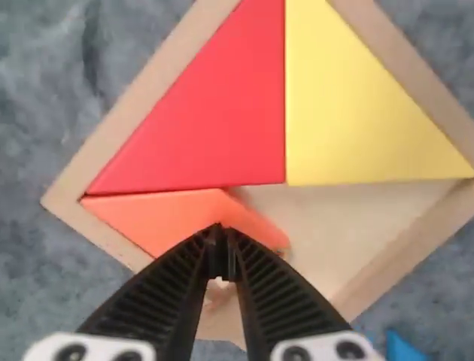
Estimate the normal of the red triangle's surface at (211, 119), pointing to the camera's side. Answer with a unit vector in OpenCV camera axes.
(0.00, 0.27, -0.96)

